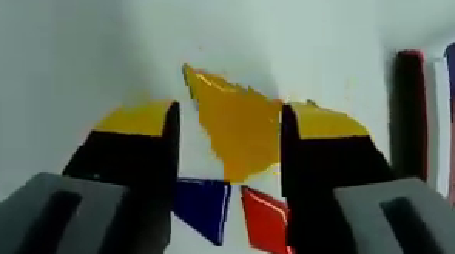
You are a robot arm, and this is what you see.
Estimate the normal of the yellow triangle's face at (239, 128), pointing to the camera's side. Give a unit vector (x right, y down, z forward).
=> (0.10, 0.37, -0.92)
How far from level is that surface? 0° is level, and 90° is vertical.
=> 3°
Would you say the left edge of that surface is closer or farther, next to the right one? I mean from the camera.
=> closer
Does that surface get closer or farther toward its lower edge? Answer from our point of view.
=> farther
